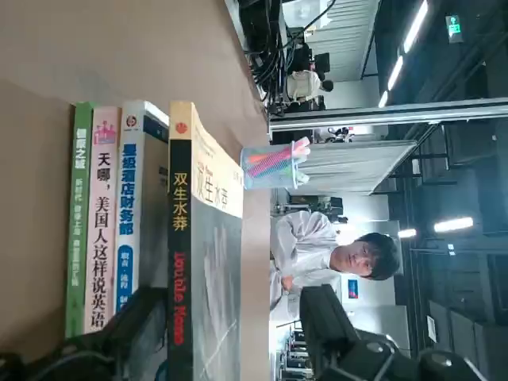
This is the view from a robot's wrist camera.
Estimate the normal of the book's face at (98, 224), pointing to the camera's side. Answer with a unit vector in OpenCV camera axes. [-0.18, -0.12, -0.98]
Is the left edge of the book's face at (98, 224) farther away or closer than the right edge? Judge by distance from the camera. farther away
